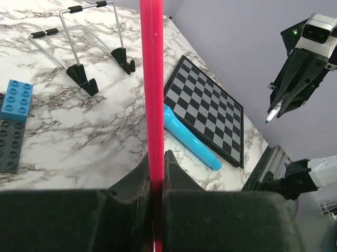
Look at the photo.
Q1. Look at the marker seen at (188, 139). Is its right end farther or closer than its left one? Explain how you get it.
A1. Ends: right (219, 169); left (159, 110)
Axis, left to right (right, down, forward): x=0.70, y=0.69, z=0.20
Result: farther

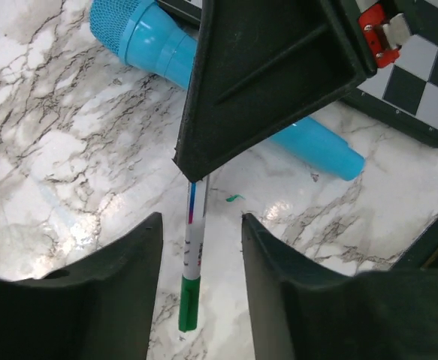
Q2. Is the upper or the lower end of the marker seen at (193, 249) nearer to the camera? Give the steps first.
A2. Ends: upper (199, 175); lower (186, 332)
Axis, lower to upper (right, down, forward): x=0.11, y=-0.91, z=-0.41
Result: upper

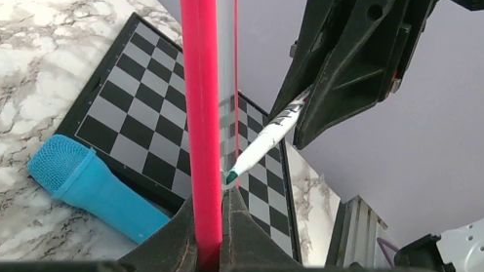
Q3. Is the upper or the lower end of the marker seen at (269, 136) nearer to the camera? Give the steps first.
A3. Ends: upper (314, 88); lower (226, 183)
Axis, lower to upper (right, down, forward): x=0.56, y=-0.55, z=0.62
Result: lower

